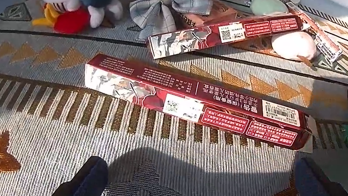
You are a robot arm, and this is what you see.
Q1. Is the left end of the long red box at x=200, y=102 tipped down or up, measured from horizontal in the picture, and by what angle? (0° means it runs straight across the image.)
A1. 17 deg up

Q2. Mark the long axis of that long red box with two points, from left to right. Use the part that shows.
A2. x=85, y=66 and x=316, y=136

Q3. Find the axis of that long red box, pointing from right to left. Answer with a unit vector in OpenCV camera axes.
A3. (-0.96, -0.29, 0.03)

